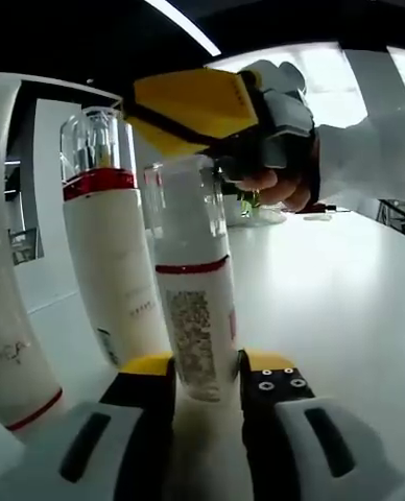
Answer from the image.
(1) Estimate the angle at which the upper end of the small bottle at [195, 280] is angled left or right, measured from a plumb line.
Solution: left by 2 degrees
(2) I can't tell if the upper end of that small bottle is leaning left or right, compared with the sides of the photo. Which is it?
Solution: left
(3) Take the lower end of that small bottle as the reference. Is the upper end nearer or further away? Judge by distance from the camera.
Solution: nearer
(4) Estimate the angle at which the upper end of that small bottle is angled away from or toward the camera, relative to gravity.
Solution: toward the camera by 1 degree
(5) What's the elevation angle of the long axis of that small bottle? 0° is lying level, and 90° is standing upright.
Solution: 88 degrees
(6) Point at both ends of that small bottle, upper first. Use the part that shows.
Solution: [176, 157] and [217, 401]
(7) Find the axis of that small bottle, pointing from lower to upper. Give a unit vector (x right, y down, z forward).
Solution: [-0.15, -0.96, -0.22]
